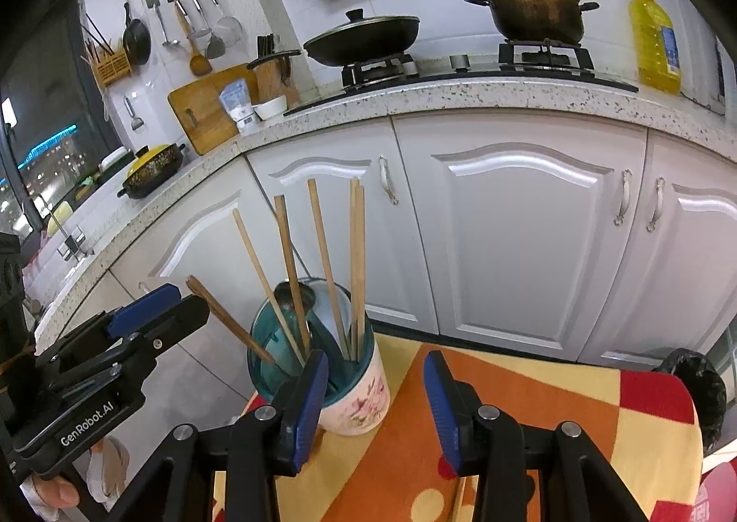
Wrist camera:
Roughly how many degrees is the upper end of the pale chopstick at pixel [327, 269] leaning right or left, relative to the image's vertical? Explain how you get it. Ends: upper [311, 178]; lower [347, 360]
Result: left by 11°
